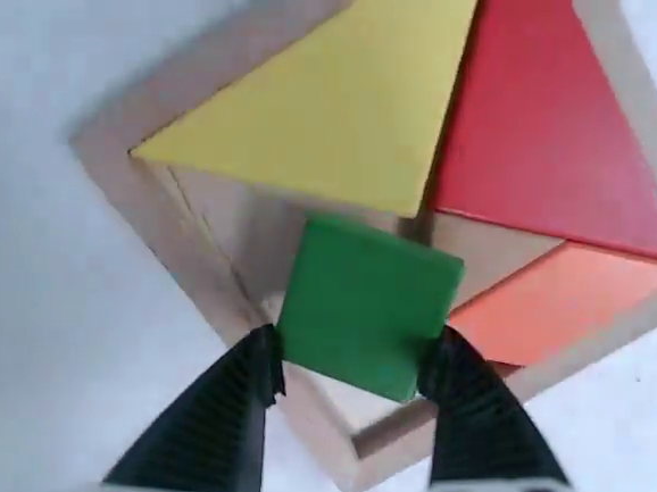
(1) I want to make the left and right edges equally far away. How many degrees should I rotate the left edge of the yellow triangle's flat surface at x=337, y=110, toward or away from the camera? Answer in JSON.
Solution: {"turn": "away", "degrees": 4}
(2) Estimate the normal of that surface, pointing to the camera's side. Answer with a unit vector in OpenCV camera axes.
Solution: x=0.05, y=0.24, z=-0.97
